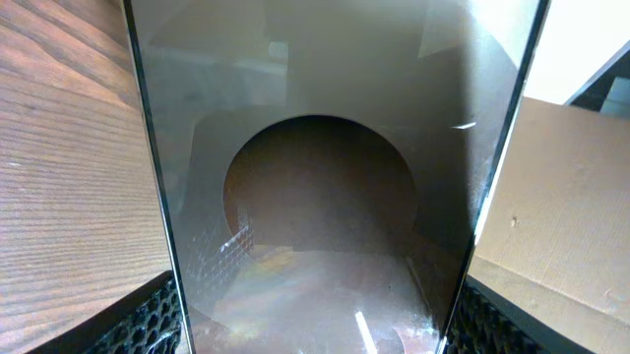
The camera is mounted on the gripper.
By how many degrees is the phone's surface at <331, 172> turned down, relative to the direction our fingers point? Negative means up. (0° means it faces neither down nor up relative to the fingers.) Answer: -3
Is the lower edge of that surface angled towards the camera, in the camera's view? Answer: No.
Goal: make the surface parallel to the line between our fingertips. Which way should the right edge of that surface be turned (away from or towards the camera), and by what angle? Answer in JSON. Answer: {"turn": "away", "degrees": 1}
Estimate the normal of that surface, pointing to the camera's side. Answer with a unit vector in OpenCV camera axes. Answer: (-0.03, 0.39, -0.92)
